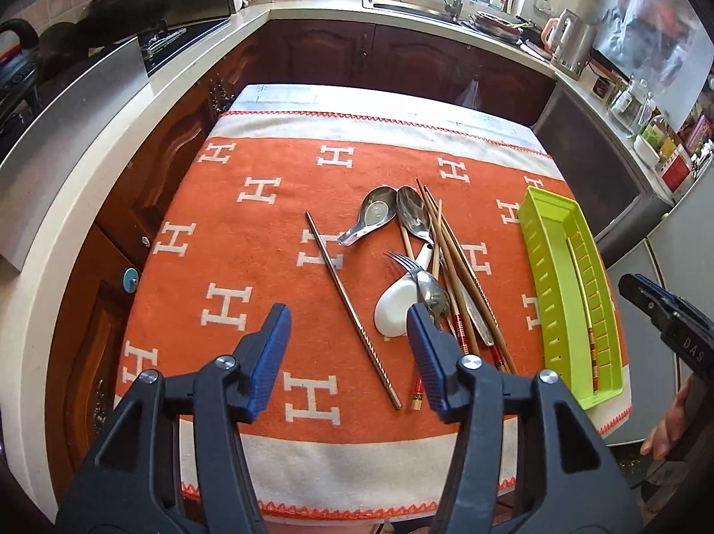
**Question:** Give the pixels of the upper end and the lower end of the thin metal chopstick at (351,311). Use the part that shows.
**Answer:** (305,211) and (400,409)

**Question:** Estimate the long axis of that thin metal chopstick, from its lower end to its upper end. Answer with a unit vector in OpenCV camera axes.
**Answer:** [-0.42, -0.83, 0.37]

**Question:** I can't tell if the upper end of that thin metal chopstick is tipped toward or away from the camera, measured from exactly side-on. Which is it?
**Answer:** Away

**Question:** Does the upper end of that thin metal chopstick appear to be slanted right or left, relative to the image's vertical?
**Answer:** Left

